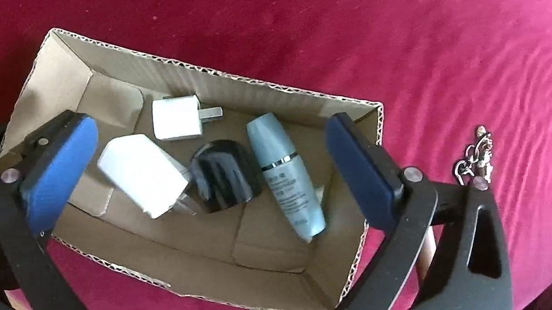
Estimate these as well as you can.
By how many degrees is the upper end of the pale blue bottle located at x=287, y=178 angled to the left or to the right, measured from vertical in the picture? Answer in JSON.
{"direction": "left", "degrees": 25}
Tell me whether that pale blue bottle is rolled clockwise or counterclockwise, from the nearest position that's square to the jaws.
CCW
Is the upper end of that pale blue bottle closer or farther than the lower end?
closer
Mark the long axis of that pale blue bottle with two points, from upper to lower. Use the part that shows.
x=259, y=116 and x=316, y=238
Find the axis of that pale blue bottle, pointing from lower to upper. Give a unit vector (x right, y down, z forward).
x=-0.42, y=-0.90, z=-0.09
